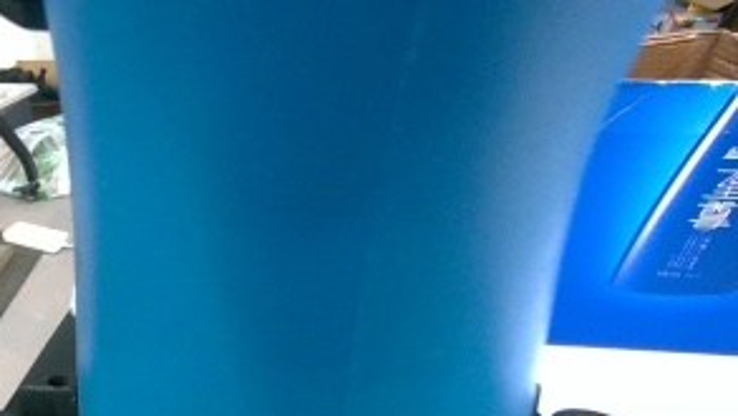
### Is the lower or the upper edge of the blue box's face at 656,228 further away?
lower

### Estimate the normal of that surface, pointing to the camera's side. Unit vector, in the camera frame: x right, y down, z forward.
(0.06, 0.49, -0.87)

